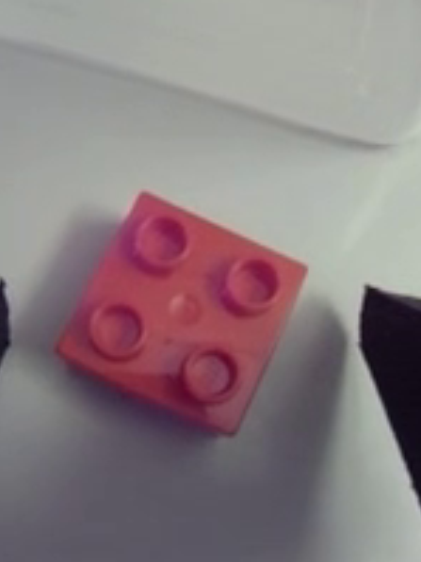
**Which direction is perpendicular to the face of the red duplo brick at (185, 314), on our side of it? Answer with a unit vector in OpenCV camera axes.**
x=0.10, y=-0.23, z=-0.97

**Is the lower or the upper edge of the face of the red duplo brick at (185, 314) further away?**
The upper edge.

